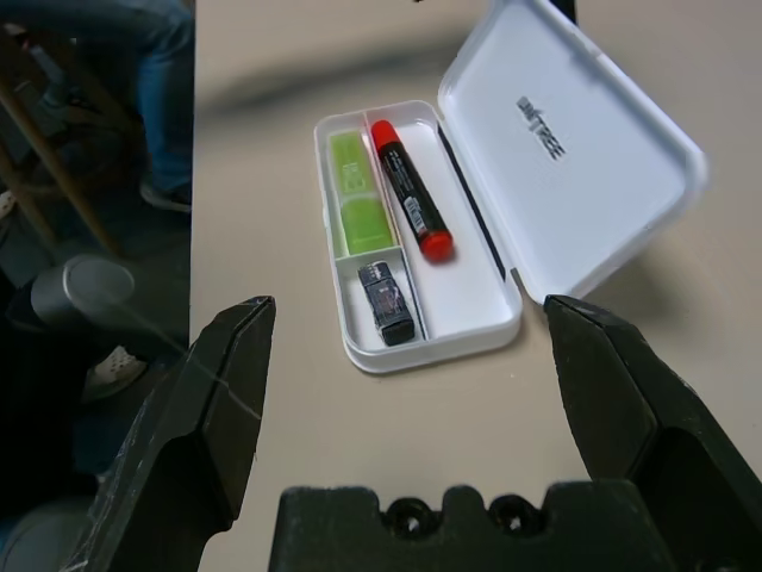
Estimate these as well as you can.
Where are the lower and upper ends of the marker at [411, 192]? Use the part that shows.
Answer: [444, 261] and [377, 121]
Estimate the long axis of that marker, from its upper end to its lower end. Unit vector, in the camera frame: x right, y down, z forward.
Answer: (0.26, 0.75, -0.61)
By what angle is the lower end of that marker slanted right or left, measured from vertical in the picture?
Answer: 26° right
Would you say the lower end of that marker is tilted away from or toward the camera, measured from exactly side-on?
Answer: Toward the camera
